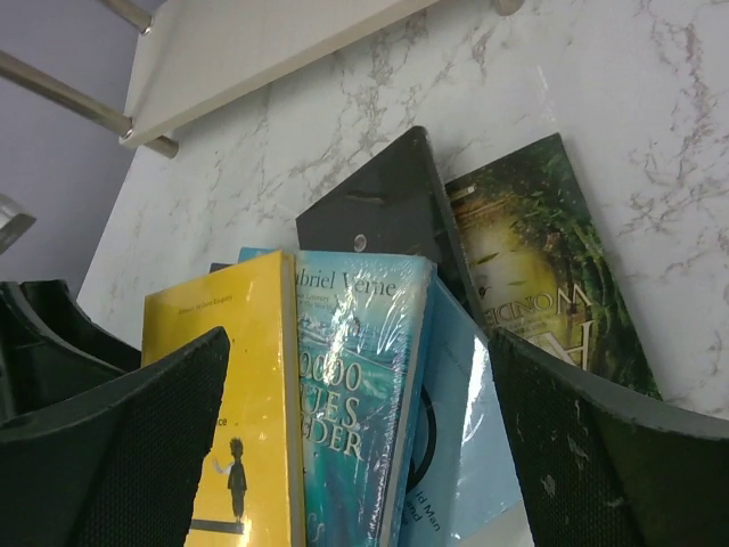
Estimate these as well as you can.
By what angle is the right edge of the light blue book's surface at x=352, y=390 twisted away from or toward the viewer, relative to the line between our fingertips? 34° toward.
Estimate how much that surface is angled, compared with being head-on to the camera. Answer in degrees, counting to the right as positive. -35
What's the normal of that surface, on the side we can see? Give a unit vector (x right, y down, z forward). x=-0.56, y=-0.21, z=-0.80
